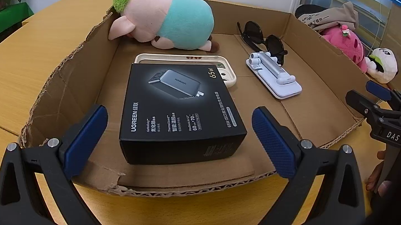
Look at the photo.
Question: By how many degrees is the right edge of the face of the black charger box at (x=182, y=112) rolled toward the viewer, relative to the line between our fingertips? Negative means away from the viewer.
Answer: -5

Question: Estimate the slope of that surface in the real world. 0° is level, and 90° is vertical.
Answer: 1°

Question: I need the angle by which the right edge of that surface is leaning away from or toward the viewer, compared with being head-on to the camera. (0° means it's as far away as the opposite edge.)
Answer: 9° away

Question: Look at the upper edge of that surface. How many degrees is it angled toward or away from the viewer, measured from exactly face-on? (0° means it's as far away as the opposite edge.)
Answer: 40° away

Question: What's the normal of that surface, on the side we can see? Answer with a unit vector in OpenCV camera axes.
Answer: [0.18, -0.64, -0.75]

